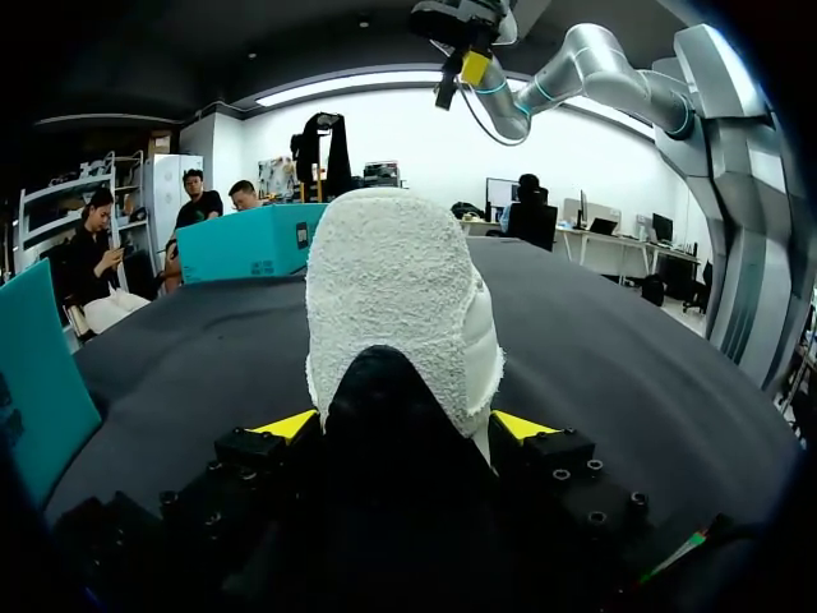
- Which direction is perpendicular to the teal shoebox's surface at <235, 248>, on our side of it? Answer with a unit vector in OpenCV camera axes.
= [-0.06, 0.36, -0.93]
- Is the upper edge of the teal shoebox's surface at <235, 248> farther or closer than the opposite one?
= Closer.
